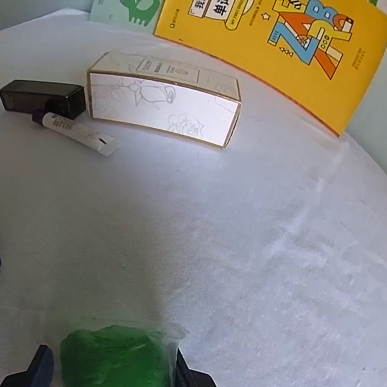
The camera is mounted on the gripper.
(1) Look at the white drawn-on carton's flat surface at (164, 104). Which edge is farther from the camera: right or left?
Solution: left
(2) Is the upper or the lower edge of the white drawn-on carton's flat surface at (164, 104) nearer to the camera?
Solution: upper
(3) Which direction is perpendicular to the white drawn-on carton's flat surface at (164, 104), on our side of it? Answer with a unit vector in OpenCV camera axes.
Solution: [-0.12, 0.71, -0.70]
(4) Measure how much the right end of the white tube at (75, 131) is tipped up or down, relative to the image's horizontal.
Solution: 24 deg down
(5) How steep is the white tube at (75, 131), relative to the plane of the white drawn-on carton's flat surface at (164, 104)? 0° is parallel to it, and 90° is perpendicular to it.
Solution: 18 deg
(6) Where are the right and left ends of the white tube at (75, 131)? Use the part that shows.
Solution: (116, 151) and (33, 113)
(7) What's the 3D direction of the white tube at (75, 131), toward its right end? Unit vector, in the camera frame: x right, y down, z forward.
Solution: [0.84, 0.54, -0.04]
